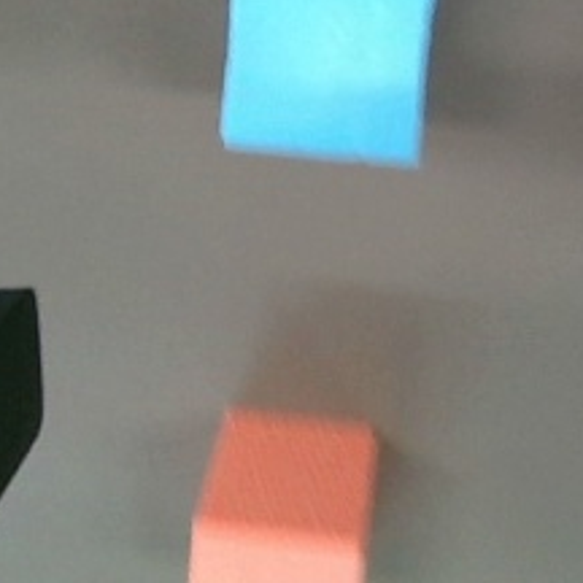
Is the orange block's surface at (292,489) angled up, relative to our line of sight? yes
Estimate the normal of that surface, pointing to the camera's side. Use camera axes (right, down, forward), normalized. [0.10, -0.80, -0.59]
